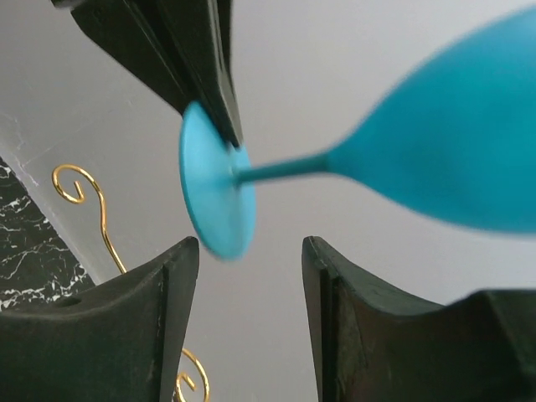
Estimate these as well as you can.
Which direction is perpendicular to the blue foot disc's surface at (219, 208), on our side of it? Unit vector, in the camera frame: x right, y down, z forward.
[0.89, -0.08, -0.44]

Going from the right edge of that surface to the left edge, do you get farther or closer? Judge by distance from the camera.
Closer.

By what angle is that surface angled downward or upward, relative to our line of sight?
6° up.

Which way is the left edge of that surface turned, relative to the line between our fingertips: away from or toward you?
Toward.

